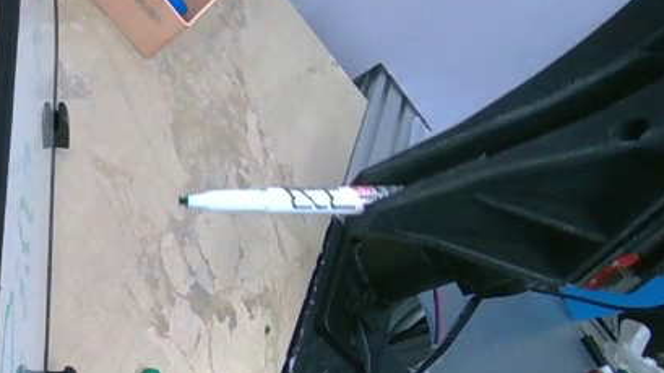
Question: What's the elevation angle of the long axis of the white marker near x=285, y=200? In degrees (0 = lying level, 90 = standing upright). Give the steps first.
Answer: Ends: left x=181, y=200; right x=399, y=200
Axis, right to left (right, down, forward): x=-0.91, y=-0.03, z=-0.41
Up: x=0.80, y=-0.41, z=-0.43
Result: 33 degrees

